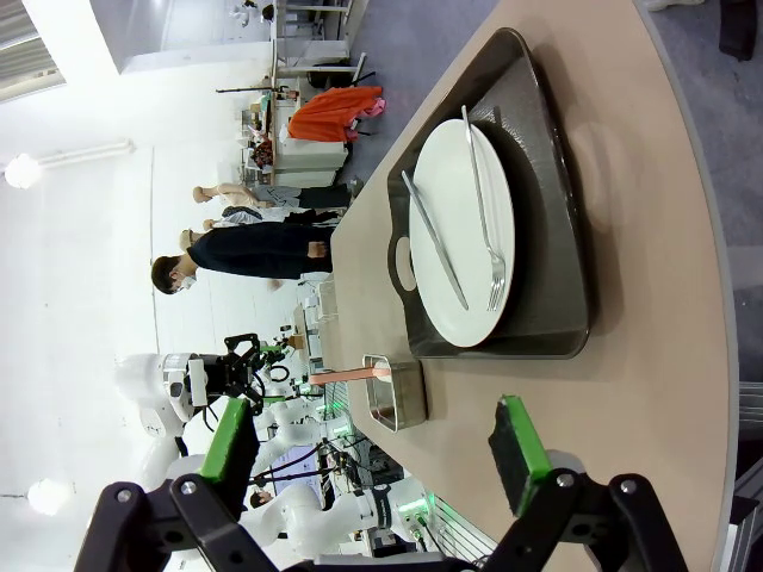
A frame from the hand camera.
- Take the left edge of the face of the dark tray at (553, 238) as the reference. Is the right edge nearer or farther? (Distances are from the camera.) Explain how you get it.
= Normal (right, down, forward): x=-0.92, y=0.10, z=-0.37
Result: nearer
